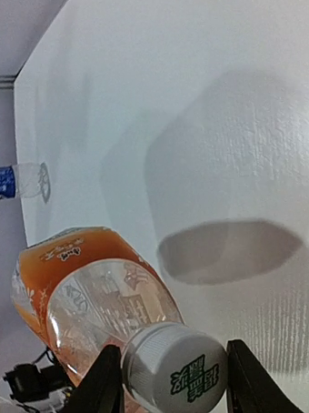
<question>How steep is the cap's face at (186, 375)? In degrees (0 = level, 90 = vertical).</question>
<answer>83°</answer>
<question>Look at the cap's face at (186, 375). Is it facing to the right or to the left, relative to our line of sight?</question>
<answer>right</answer>
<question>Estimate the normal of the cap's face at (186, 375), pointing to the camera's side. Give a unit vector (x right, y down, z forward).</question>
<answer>x=0.47, y=-0.07, z=-0.88</answer>
